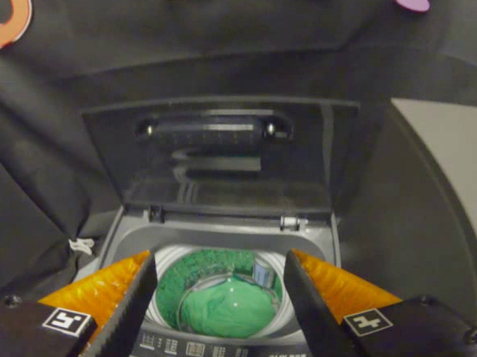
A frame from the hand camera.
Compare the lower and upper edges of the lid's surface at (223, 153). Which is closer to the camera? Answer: upper
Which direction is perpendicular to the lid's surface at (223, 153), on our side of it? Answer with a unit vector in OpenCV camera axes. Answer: (-0.05, 0.64, -0.77)
